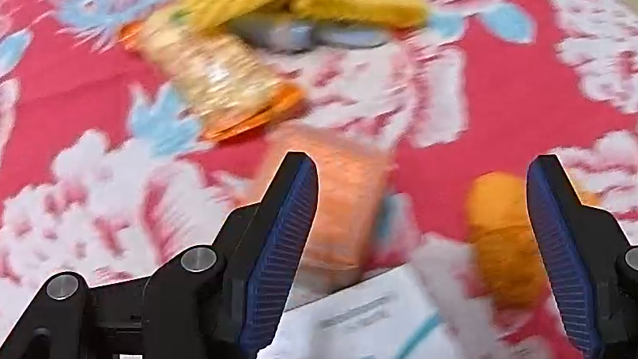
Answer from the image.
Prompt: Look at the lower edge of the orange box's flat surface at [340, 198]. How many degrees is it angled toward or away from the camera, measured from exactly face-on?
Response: toward by 25°

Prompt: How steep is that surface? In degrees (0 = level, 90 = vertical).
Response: 2°

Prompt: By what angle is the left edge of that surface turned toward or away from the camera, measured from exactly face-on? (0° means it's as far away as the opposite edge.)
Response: toward by 2°

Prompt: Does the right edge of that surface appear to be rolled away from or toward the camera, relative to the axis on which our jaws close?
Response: away

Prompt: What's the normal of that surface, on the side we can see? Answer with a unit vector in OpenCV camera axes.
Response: x=0.00, y=-0.46, z=-0.89

